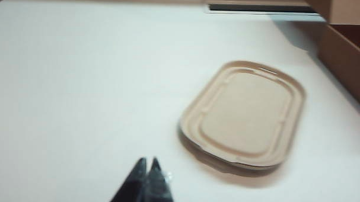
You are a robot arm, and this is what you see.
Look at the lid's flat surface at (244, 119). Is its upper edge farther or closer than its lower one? Farther
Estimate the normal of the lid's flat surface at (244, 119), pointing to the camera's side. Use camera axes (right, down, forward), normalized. x=0.04, y=-0.78, z=-0.63
